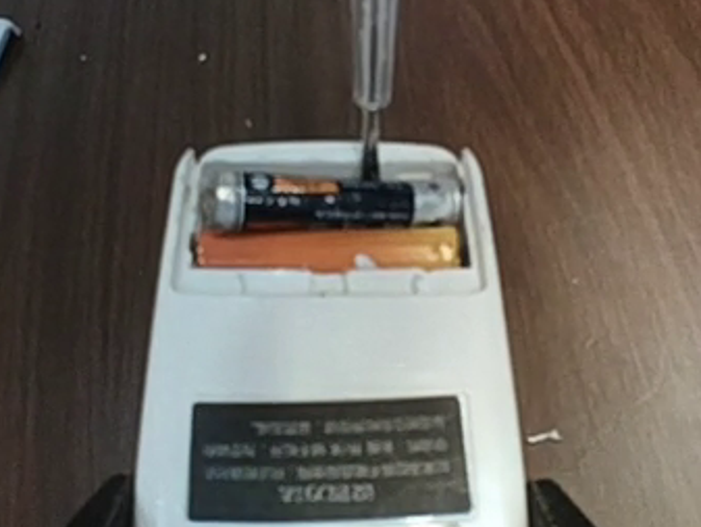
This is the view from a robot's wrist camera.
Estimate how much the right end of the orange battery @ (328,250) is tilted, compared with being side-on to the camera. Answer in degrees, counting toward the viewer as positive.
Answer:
-2
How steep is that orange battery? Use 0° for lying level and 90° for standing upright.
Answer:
13 deg
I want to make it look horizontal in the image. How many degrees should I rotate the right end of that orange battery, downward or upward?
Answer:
turn it downward by 1 deg
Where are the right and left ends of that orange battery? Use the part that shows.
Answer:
(460,247) and (196,250)
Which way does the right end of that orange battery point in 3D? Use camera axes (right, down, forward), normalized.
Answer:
[1.00, -0.02, 0.06]
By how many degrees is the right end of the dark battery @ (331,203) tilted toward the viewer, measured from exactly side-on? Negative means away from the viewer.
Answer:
1
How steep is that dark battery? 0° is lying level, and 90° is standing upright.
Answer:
11 deg
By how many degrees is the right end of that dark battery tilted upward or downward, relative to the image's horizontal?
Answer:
downward by 1 deg
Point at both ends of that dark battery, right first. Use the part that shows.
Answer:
(460,204) and (202,200)
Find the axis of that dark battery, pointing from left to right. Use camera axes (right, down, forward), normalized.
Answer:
[1.00, 0.02, 0.00]
